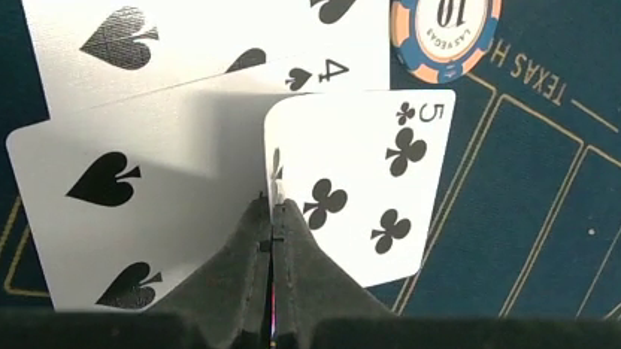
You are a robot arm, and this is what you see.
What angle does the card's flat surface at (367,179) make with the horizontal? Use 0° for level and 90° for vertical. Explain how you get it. Normal (right, down, forward): (0.54, 0.40, -0.74)
Up: (0.56, 0.36, -0.75)
Result: 3 degrees
